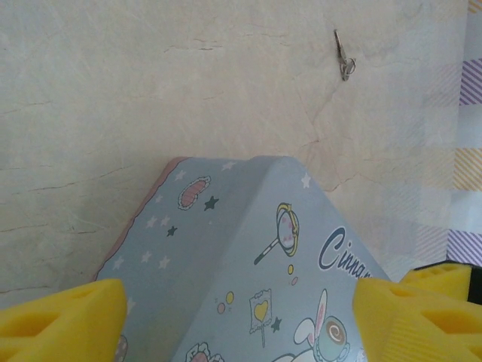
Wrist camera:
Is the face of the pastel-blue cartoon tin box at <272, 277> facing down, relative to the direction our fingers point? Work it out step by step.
Normal (right, down, forward): x=0.63, y=0.06, z=-0.77
Fingers: x=-0.02, y=-0.44, z=0.90
Result: No
